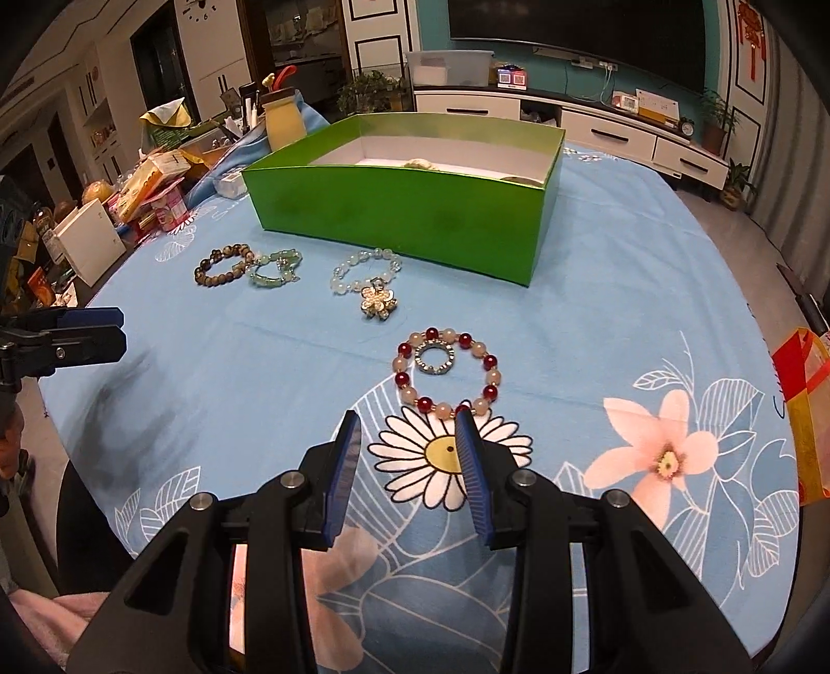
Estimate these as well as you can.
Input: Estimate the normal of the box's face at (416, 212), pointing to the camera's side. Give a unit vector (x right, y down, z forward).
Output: x=-0.44, y=0.72, z=-0.53
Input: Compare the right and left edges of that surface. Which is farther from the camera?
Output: The left edge
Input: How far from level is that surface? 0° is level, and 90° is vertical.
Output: 89 degrees
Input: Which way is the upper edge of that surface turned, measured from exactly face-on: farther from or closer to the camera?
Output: Closer to the camera
